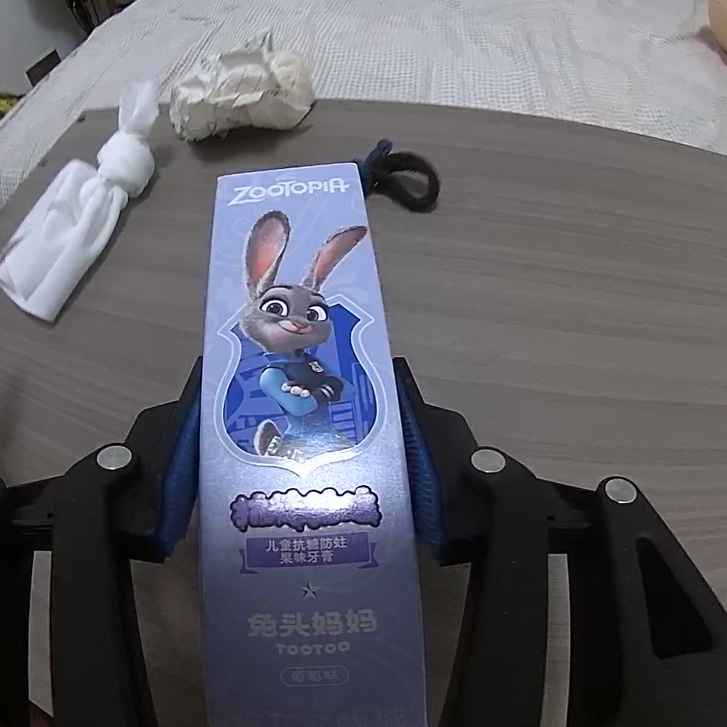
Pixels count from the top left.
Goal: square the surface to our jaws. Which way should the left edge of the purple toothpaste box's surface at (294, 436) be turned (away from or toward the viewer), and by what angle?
Turn it 4° toward the viewer.
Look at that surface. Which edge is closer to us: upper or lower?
The lower edge.
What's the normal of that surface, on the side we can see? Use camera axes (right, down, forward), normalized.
x=0.05, y=-0.41, z=-0.91
